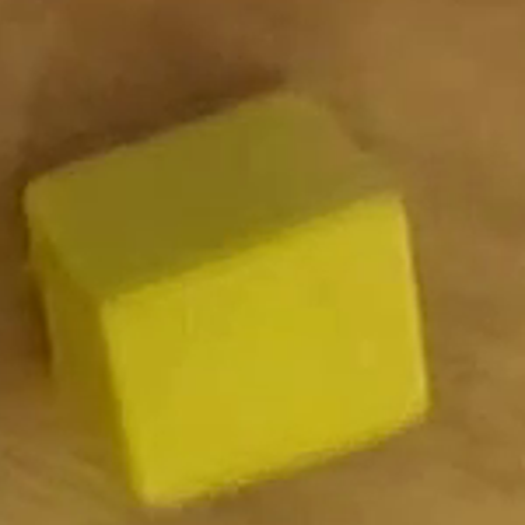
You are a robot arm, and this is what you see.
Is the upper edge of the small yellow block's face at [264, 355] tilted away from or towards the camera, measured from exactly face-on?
towards

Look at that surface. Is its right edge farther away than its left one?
yes

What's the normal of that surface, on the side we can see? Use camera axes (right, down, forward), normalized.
x=0.34, y=0.11, z=-0.93

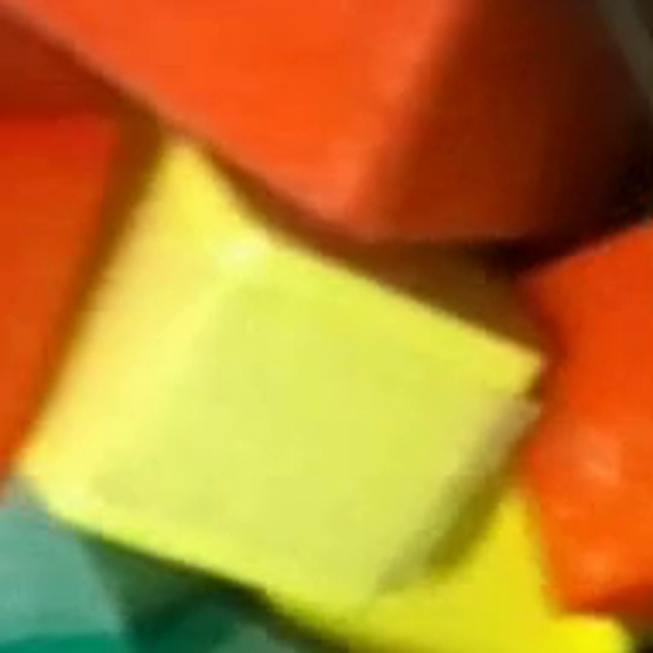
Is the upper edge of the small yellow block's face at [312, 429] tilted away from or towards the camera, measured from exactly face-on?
towards

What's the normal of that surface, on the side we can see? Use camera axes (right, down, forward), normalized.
x=0.06, y=0.52, z=-0.85

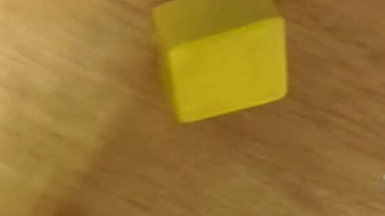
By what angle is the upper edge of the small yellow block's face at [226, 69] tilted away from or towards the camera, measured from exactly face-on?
12 degrees towards

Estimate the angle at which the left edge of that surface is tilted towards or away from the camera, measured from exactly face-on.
14 degrees towards

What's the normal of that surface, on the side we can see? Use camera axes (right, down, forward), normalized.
x=0.20, y=0.25, z=-0.95

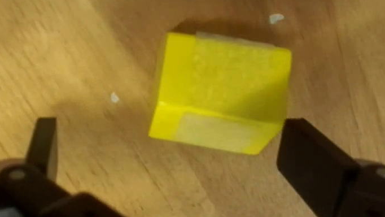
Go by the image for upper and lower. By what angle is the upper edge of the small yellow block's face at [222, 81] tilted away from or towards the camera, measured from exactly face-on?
14 degrees away

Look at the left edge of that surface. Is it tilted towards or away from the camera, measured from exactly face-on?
towards

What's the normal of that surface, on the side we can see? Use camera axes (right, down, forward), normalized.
x=0.14, y=-0.17, z=-0.97

